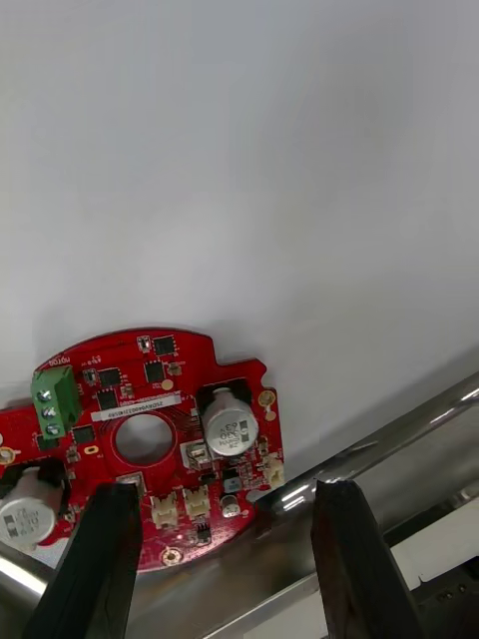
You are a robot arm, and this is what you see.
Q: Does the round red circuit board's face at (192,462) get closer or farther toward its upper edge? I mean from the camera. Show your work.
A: Normal (right, down, forward): (0.21, 0.26, -0.94)
Result: Closer
